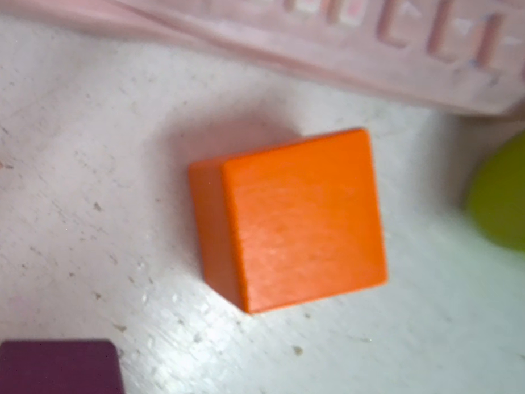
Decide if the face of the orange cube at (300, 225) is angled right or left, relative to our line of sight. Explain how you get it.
Normal (right, down, forward): (0.46, 0.06, -0.89)
Result: Right.
